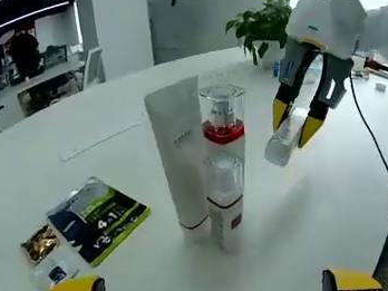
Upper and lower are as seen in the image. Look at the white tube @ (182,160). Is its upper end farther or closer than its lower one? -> Closer
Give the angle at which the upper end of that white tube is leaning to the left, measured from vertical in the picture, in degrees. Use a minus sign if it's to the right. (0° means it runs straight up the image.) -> 10
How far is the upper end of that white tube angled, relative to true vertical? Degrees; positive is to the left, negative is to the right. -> 0
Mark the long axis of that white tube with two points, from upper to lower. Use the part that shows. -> (169,80) and (197,239)
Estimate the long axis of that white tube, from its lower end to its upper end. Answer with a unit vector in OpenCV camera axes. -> (-0.12, -0.88, -0.45)
